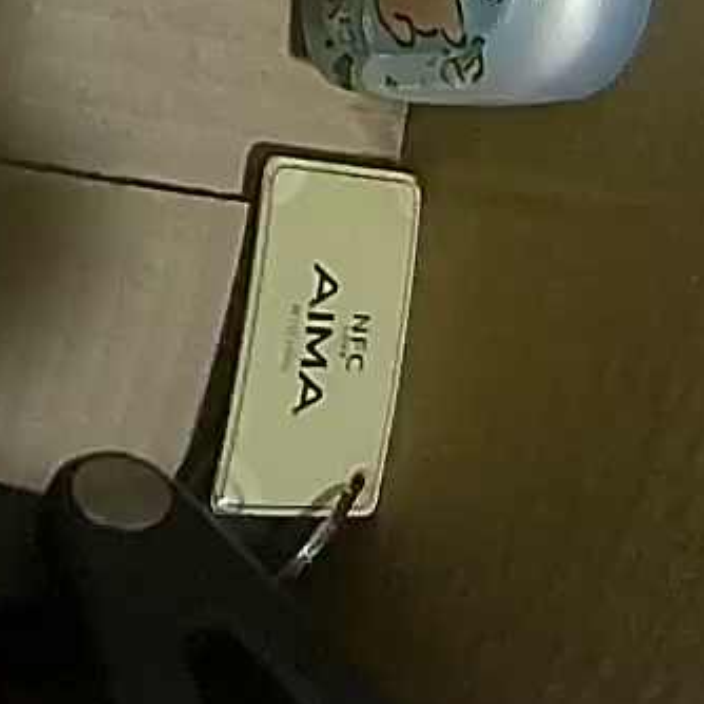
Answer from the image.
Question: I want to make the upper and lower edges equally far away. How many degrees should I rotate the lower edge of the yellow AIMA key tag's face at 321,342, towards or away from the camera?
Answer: turn it 2° towards the camera

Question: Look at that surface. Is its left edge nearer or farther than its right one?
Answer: nearer

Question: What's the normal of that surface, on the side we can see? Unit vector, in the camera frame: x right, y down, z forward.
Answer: [0.53, 0.04, -0.85]

